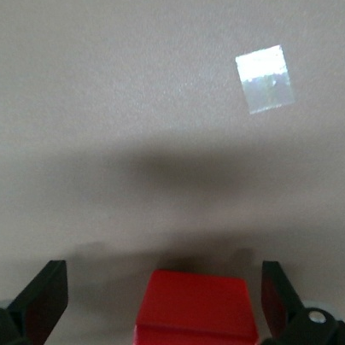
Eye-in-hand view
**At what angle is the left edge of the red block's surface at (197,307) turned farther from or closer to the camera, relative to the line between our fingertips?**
6° closer

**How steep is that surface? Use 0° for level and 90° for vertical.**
87°

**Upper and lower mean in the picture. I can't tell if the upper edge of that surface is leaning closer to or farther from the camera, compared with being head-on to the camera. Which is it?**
farther

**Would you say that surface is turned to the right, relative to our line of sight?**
yes

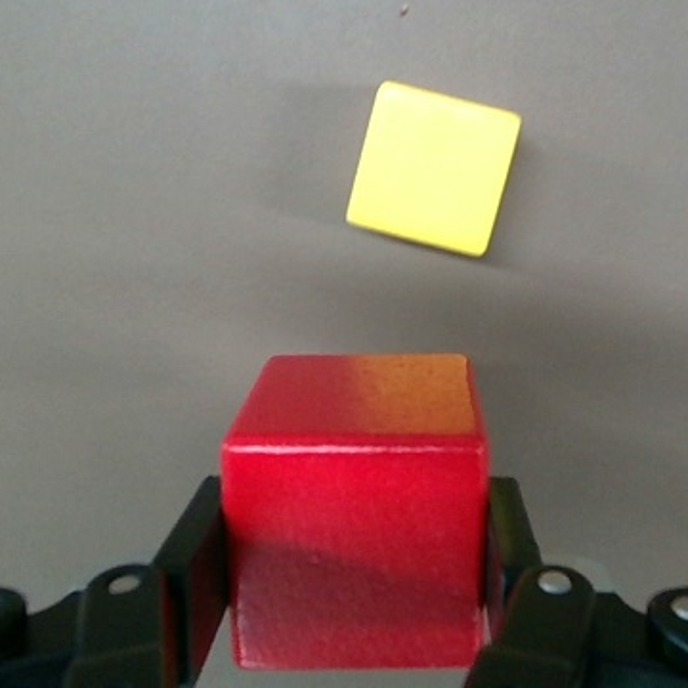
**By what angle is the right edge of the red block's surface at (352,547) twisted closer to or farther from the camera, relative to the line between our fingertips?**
0°

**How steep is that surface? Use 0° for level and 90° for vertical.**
0°

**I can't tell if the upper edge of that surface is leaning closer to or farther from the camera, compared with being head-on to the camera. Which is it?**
closer

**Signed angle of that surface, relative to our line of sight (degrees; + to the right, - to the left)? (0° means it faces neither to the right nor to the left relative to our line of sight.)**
-5

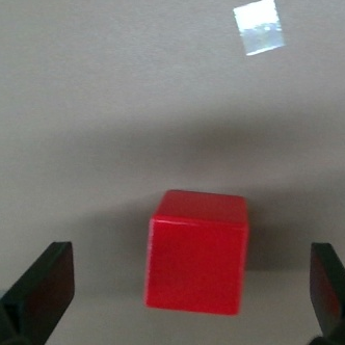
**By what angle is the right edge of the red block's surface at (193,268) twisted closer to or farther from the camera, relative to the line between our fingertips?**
1° closer

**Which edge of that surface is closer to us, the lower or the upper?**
upper

